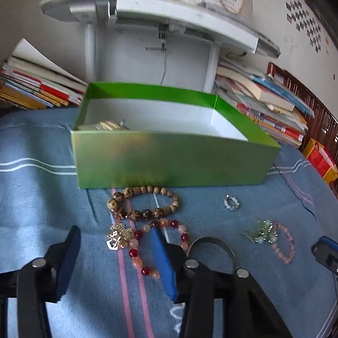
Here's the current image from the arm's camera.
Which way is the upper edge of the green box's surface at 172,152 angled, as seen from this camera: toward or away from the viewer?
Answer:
toward
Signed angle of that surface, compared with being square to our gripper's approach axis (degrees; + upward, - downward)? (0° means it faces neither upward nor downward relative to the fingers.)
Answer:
-30
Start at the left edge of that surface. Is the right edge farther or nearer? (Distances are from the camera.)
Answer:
farther
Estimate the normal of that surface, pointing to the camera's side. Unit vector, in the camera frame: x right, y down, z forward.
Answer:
[0.27, 0.65, -0.71]
